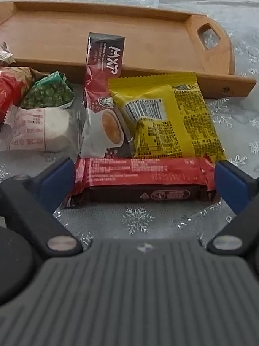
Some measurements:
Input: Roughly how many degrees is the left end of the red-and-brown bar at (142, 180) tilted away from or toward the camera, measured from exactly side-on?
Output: Toward the camera by 5 degrees
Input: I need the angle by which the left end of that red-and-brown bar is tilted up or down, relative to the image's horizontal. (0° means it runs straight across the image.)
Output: Down by 2 degrees
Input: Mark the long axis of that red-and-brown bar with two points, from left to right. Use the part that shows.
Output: (69, 181) and (215, 176)
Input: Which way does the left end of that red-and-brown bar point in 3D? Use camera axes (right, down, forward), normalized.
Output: [-1.00, 0.02, -0.04]
